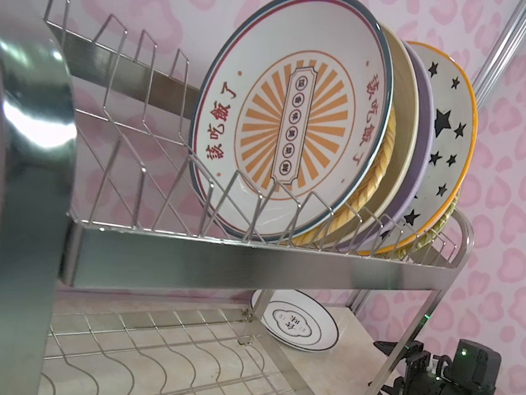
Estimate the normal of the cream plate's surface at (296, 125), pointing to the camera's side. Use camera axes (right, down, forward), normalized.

[-0.64, -0.36, -0.68]

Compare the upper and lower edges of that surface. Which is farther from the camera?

Upper

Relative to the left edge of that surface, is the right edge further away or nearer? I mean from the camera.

Nearer

